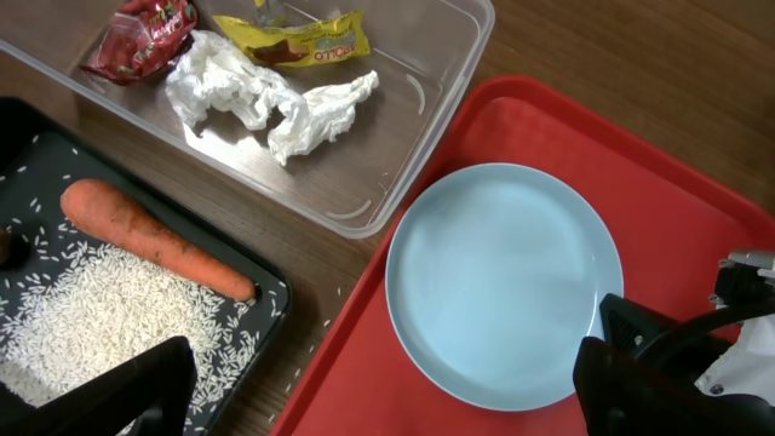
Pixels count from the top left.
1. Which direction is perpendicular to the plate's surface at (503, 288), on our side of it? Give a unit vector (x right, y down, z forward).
[0.07, -0.20, -0.98]
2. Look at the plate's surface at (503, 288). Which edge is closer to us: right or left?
left
